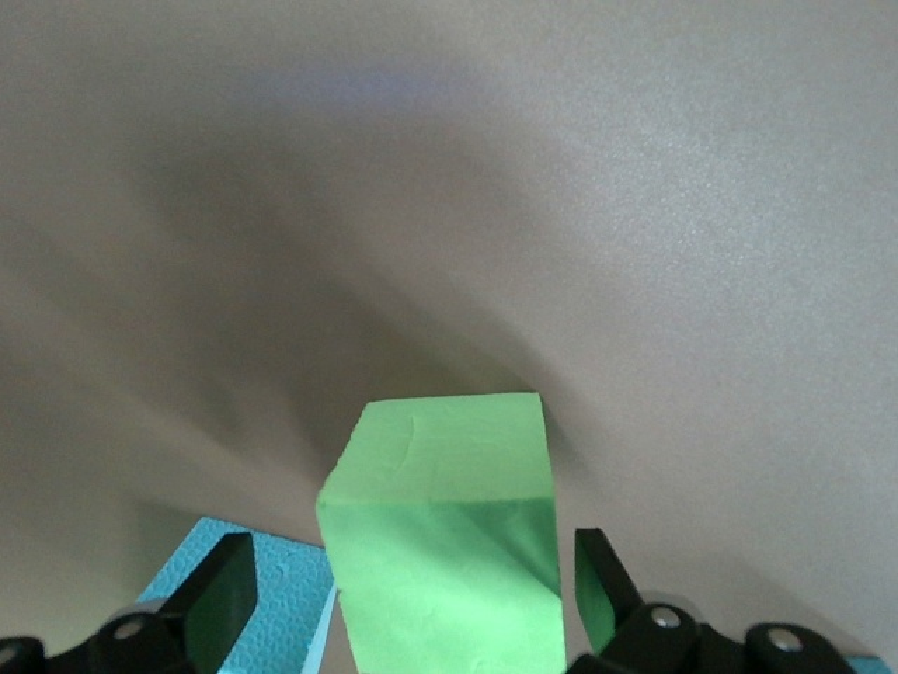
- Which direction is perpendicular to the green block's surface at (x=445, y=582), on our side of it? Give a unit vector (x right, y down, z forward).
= [-0.09, 0.29, -0.95]
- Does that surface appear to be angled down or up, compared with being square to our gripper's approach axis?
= down
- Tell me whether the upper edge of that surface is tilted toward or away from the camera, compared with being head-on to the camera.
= toward
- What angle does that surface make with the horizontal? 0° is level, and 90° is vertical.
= 2 degrees
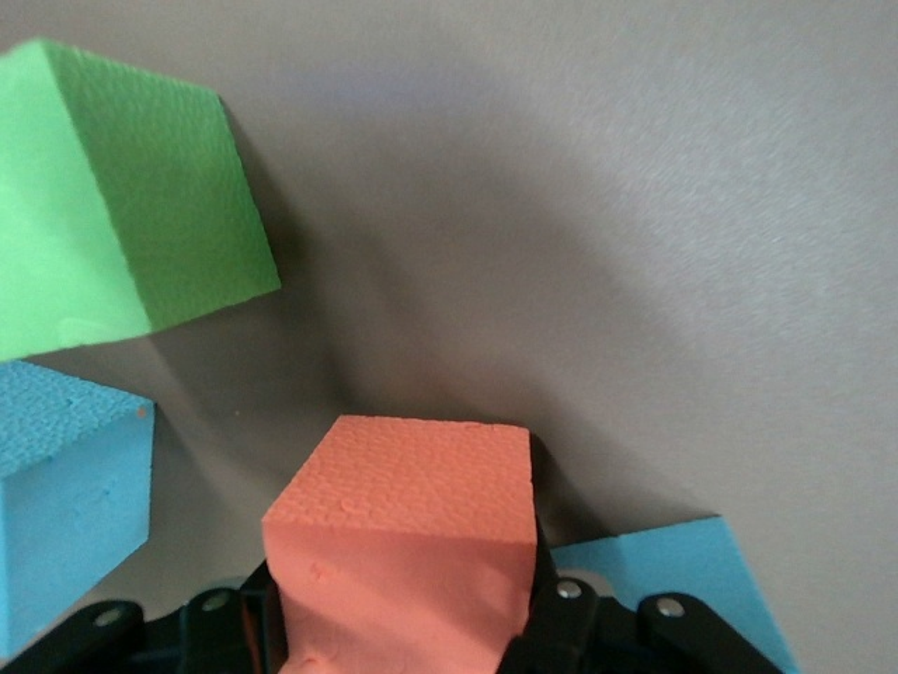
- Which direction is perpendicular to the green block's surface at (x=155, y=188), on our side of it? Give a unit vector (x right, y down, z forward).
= [0.95, -0.20, -0.26]
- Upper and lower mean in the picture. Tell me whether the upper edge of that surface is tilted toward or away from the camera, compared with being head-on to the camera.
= away
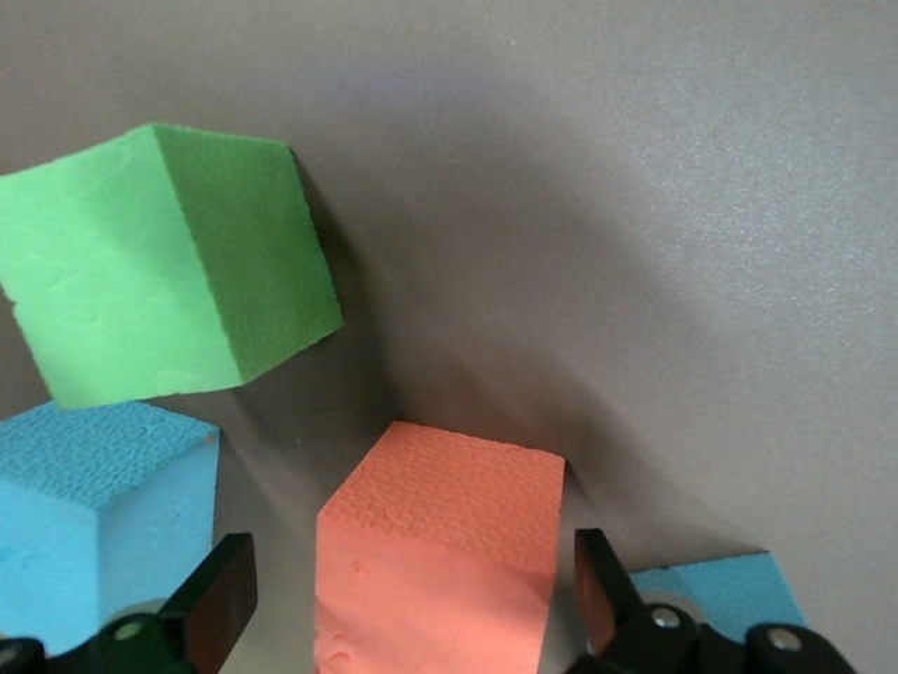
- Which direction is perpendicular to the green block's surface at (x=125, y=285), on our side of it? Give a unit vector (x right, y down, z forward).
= [-0.22, 0.27, -0.94]
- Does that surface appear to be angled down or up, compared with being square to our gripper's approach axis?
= down
